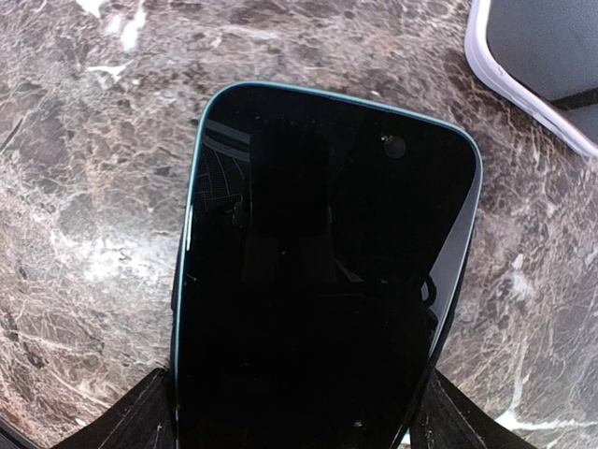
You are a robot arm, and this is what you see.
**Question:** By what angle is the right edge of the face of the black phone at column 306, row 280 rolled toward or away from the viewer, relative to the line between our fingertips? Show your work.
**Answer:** Normal (right, down, forward): x=0.06, y=0.07, z=-1.00
Line between the fingertips: x=1.00, y=-0.01, z=0.02
Result: away by 2 degrees

